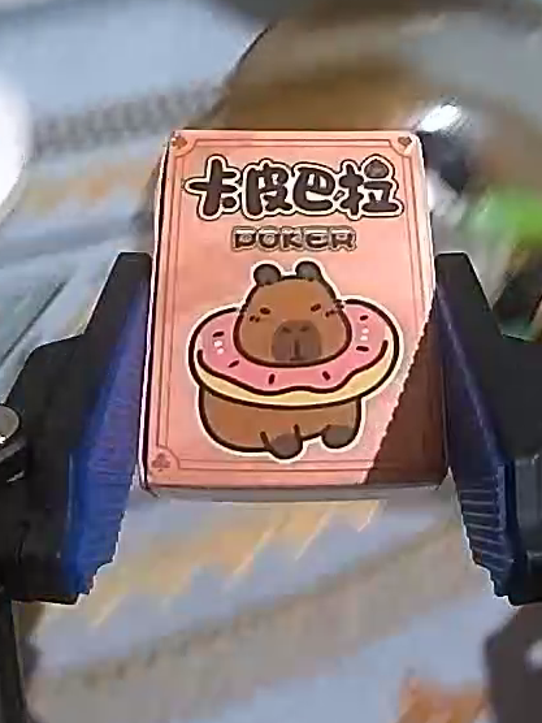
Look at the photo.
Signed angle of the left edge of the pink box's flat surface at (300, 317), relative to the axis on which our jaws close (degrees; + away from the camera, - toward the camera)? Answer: 0
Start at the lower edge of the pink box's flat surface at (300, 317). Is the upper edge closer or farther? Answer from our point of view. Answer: Farther.
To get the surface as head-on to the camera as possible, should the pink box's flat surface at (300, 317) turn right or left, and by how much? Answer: Turn it left by 2 degrees.
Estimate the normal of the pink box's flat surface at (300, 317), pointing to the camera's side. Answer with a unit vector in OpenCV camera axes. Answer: x=0.00, y=-0.20, z=-0.98
